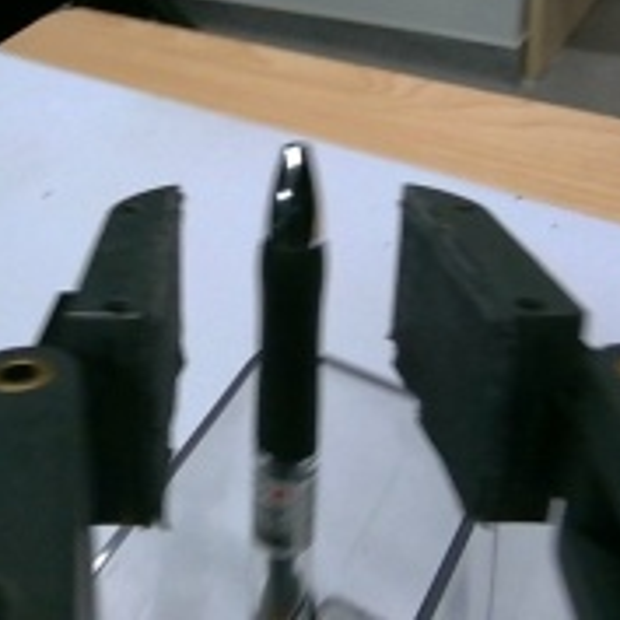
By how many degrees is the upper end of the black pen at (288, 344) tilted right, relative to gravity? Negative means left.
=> 13
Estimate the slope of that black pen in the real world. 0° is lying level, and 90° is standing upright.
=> 63°
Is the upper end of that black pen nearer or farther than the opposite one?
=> nearer
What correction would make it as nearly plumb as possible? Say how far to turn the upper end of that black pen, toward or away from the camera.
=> turn it 25° toward the camera
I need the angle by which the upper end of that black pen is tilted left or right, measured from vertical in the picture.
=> 1° right
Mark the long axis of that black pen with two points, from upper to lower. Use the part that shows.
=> (291, 145) and (285, 562)
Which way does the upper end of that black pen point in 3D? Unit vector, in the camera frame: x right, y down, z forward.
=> x=0.03, y=-0.93, z=-0.36
